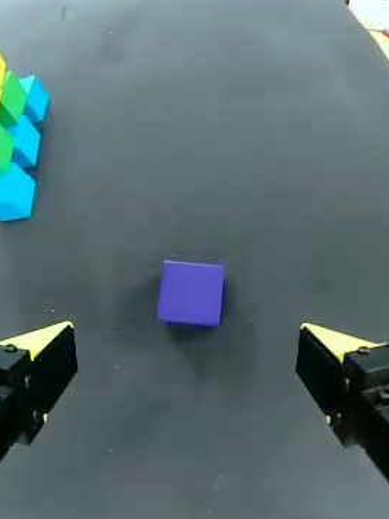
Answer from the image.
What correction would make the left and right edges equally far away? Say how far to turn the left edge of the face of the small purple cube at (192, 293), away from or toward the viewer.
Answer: turn it toward the viewer by 4 degrees
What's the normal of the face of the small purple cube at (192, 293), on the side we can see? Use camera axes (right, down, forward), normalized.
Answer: (-0.06, -0.24, -0.97)
